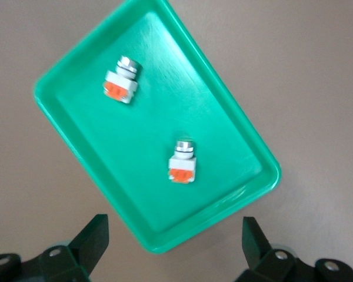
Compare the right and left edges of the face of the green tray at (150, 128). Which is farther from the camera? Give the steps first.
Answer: Normal (right, down, forward): (-0.18, 0.17, -0.97)
Result: left
